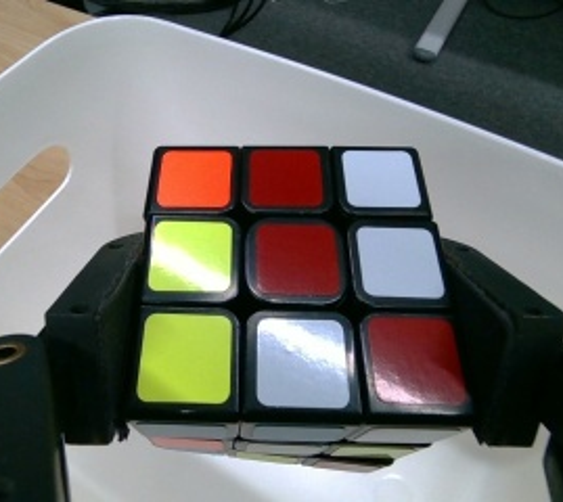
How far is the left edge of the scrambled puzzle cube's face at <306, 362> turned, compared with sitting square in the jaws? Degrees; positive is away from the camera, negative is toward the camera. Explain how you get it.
Normal (right, down, forward): (0.06, -0.49, -0.87)
Line between the fingertips: (1.00, 0.01, 0.08)
Result: 1
